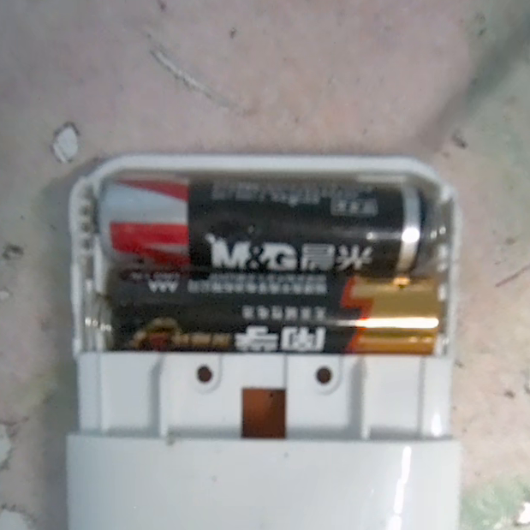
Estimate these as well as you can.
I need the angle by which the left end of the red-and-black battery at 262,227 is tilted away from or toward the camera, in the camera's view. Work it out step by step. Ends: left 98,218; right 424,235
Axis, right to left (right, down, forward): [-1.00, -0.05, -0.03]
Result: toward by 2 degrees
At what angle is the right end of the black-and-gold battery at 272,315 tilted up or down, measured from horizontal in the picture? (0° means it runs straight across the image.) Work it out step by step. Ends: right 443,319; left 103,311
Result: down by 1 degree
